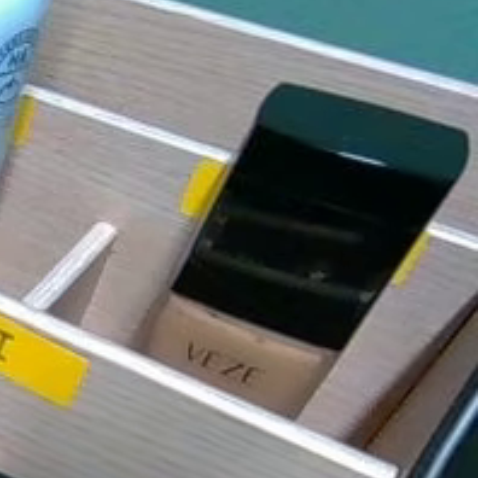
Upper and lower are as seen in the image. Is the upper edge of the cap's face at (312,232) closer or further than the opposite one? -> Closer.
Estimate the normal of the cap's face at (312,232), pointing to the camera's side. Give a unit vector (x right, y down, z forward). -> (-0.14, 0.40, -0.91)
